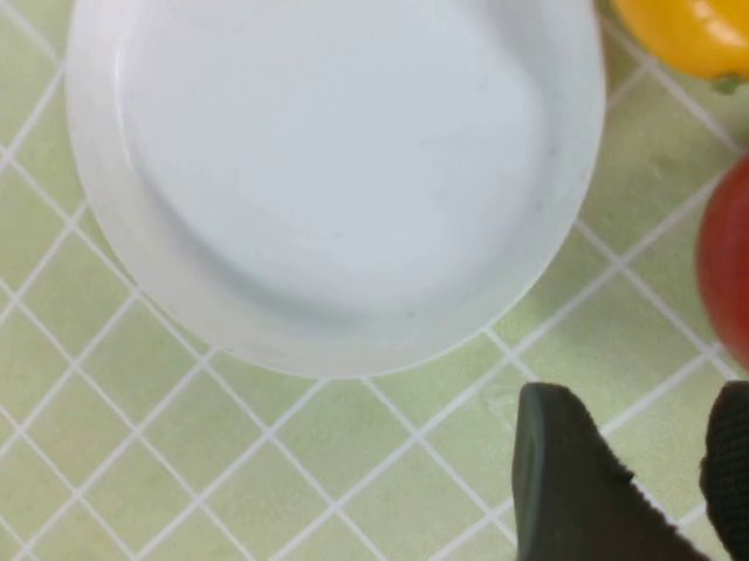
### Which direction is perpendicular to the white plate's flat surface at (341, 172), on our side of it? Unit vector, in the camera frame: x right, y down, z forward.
x=-0.30, y=0.18, z=-0.94

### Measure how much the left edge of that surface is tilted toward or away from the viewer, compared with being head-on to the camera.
20 degrees away.

